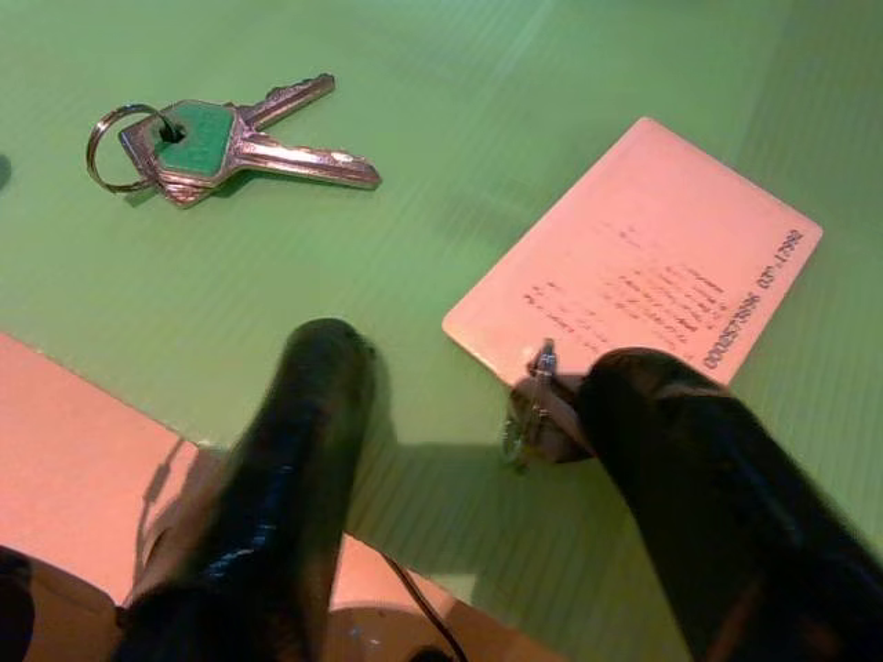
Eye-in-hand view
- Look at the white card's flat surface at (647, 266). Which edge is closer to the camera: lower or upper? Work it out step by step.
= Normal (right, down, forward): [0.05, -0.41, -0.91]
Result: Lower.
